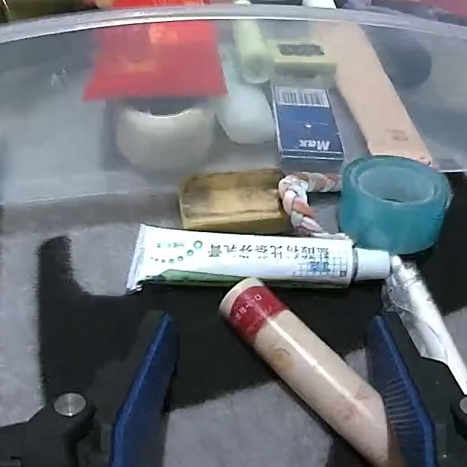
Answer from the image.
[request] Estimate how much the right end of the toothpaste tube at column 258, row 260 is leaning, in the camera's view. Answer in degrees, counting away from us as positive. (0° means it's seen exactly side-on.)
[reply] 0
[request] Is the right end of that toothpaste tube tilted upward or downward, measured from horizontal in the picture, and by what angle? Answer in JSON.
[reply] {"direction": "down", "degrees": 2}
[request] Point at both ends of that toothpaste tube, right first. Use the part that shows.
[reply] column 390, row 263 and column 127, row 254
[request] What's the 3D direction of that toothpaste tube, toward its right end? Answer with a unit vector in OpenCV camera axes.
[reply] x=1.00, y=0.04, z=-0.06
